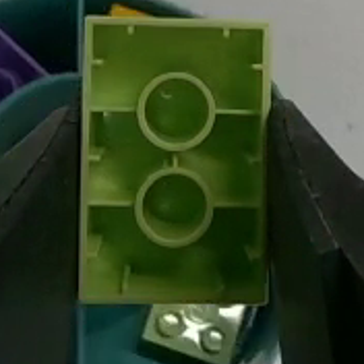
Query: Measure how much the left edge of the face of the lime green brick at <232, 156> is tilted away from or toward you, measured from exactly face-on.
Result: toward by 4°
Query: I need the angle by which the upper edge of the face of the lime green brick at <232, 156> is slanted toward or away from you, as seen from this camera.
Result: toward by 4°
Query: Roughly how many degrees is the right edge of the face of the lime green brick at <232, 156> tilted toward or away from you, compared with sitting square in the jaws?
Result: away by 3°
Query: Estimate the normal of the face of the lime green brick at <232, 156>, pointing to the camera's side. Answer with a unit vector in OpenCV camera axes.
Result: [0.01, 0.10, -0.99]
